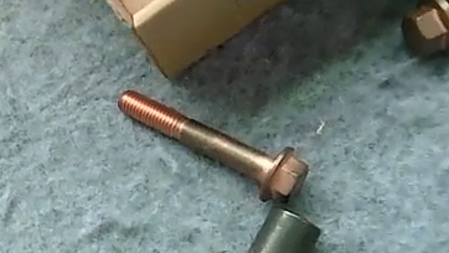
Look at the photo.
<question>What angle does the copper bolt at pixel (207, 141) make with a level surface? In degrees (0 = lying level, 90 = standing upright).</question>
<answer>5 deg</answer>
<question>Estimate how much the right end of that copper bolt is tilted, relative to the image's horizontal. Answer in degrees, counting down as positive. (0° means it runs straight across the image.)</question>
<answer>27</answer>
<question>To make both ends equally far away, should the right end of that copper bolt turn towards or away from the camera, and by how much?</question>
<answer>turn it away from the camera by 19 deg</answer>
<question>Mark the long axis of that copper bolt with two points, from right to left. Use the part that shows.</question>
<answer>(300, 188) and (119, 96)</answer>
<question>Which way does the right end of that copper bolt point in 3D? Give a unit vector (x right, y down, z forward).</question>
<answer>x=0.85, y=0.43, z=-0.31</answer>
